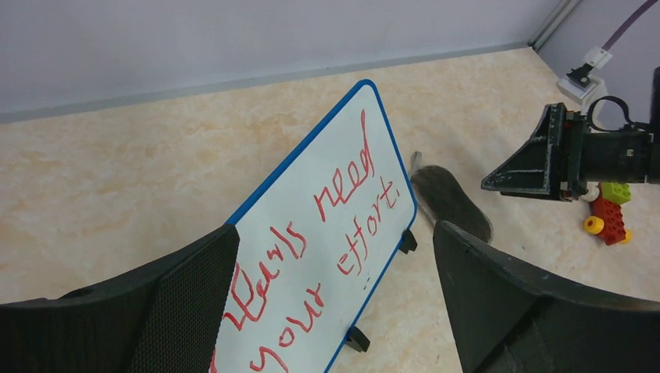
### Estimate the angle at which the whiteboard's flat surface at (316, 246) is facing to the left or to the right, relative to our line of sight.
48 deg right.

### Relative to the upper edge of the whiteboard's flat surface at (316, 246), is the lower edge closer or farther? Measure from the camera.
Farther.

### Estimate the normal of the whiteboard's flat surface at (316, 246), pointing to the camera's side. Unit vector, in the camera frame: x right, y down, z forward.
x=0.75, y=0.12, z=-0.65

